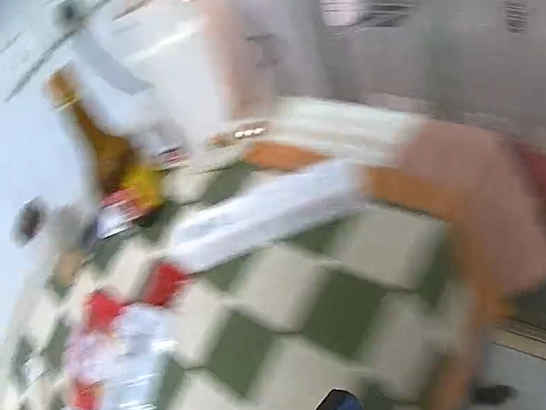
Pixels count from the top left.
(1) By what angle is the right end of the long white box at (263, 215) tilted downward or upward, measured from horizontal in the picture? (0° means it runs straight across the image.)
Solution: upward by 22 degrees
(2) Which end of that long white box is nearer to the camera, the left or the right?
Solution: the right end
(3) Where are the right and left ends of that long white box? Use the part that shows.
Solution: (366, 177) and (163, 260)
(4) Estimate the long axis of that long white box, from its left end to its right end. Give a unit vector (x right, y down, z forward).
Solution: x=0.91, y=-0.32, z=-0.27
